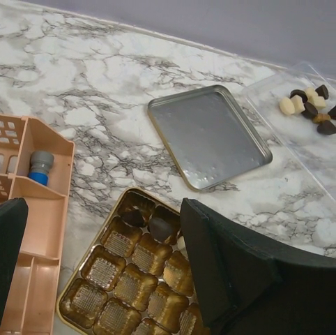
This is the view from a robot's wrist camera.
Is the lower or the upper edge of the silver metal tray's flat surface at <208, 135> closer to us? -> Lower
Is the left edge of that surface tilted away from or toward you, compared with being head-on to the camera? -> Toward
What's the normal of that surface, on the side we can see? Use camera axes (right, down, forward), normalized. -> [0.34, -0.44, -0.83]
